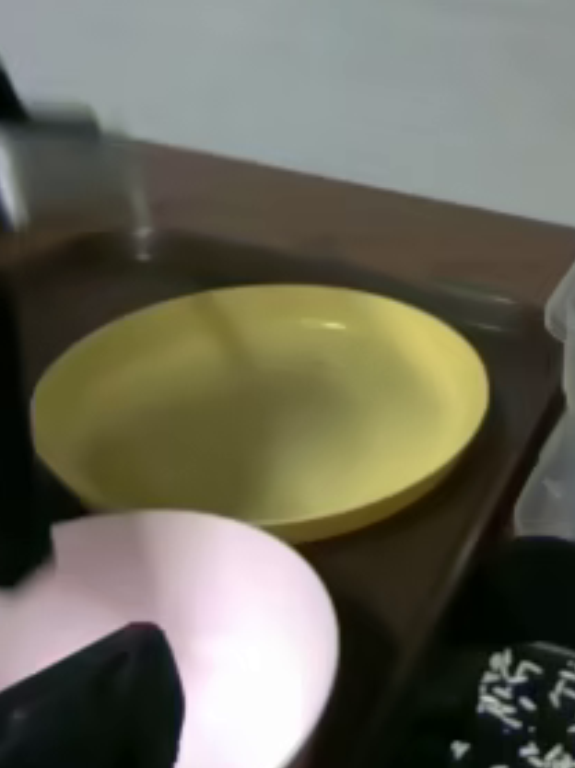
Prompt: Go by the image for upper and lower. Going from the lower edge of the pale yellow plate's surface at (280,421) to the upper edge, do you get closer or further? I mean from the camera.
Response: further

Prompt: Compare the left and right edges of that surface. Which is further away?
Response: left

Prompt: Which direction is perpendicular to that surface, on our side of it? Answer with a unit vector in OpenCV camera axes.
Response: x=-0.09, y=-0.84, z=-0.53

